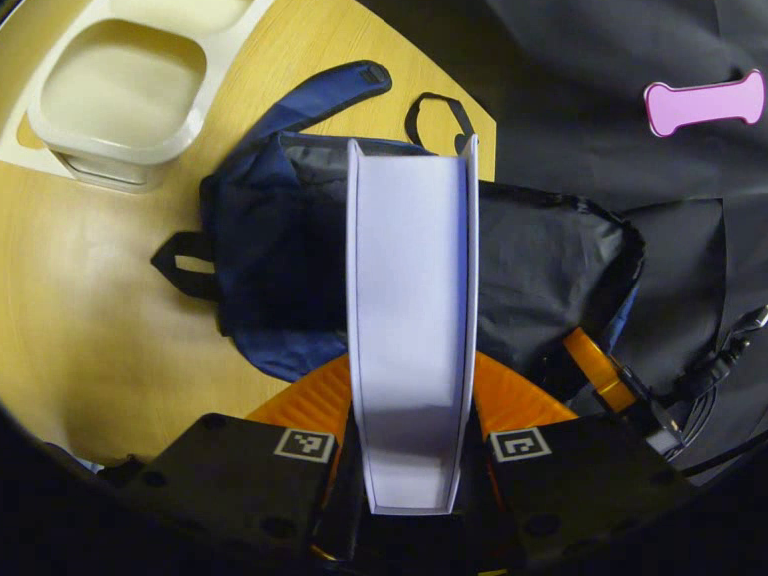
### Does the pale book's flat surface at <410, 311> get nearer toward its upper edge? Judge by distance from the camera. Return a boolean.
true

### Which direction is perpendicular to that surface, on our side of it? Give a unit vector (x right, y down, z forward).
[-0.06, 0.18, -0.98]

